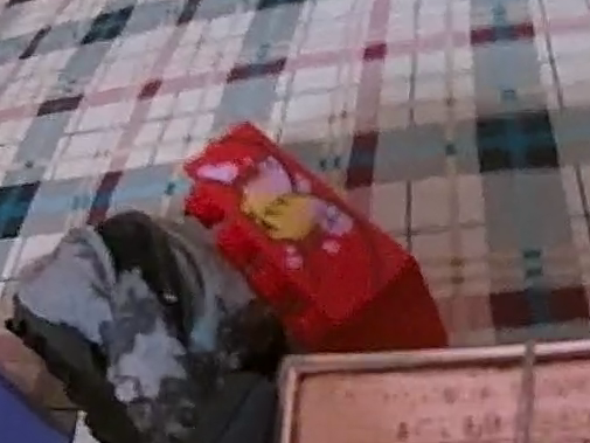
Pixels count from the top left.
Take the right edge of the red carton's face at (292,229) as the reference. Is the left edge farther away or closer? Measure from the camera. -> farther away
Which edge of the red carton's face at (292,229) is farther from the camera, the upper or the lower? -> upper
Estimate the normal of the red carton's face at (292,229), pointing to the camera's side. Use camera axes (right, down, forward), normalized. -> x=-0.35, y=-0.61, z=-0.71
